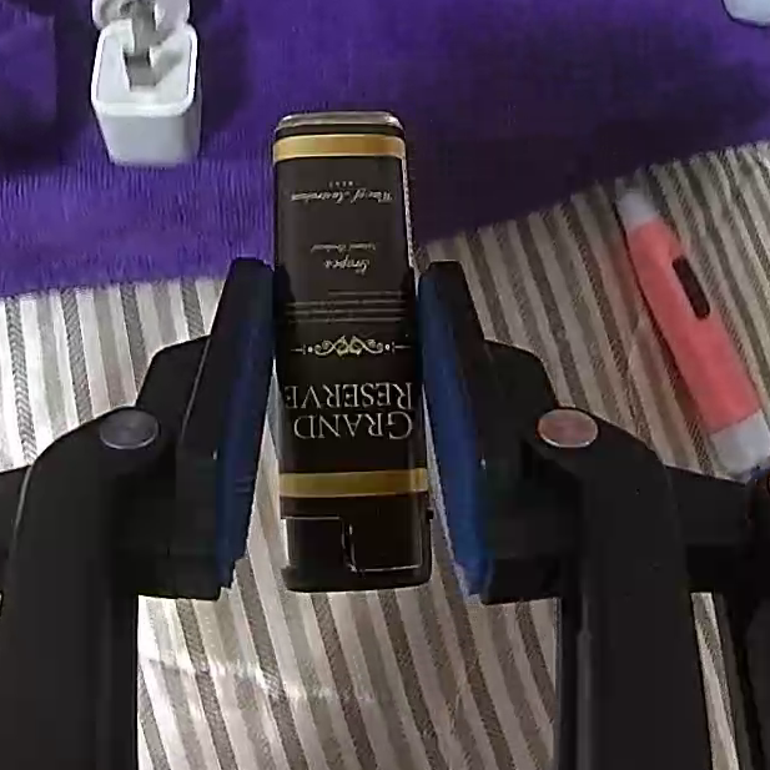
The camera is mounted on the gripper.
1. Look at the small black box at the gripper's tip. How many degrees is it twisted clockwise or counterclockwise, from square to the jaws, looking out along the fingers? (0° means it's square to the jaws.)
3 degrees CCW.
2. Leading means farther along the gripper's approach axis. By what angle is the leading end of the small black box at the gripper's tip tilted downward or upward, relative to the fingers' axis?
52 degrees up.
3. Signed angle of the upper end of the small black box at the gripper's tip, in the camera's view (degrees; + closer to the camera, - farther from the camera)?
-3
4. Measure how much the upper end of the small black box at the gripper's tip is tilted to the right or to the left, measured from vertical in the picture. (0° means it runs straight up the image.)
2 degrees left.
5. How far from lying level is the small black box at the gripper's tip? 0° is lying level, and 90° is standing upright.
8 degrees.
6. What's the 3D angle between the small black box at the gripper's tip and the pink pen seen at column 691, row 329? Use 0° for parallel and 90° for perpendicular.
19 degrees.
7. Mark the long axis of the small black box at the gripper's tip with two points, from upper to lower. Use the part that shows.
column 339, row 112 and column 359, row 592
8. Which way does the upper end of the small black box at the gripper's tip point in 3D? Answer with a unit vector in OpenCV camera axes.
[-0.05, -1.00, 0.00]
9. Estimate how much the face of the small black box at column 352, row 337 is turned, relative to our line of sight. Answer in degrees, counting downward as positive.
-4
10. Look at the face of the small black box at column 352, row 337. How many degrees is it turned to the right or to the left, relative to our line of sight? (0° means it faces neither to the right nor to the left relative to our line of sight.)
1 degree right.
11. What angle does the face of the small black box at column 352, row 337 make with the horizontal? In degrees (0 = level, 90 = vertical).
10 degrees.
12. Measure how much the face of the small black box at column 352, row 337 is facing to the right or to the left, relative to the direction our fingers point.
0 degrees.
